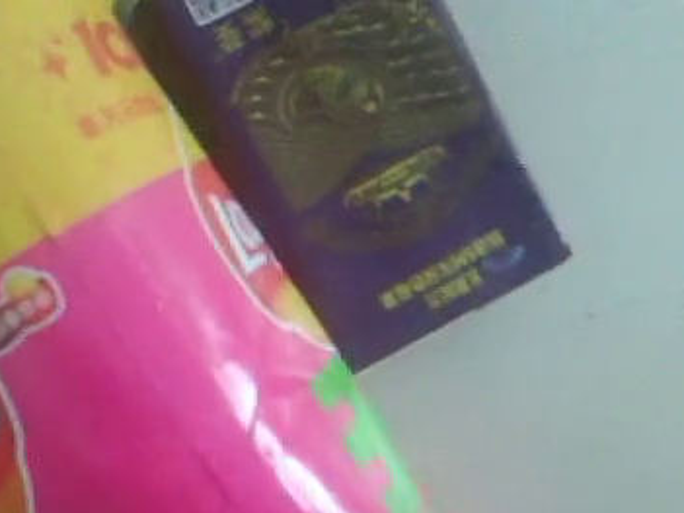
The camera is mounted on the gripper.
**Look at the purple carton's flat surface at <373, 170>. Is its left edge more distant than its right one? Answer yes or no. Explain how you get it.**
Normal (right, down, forward): [0.31, -0.20, -0.93]
Result: No.

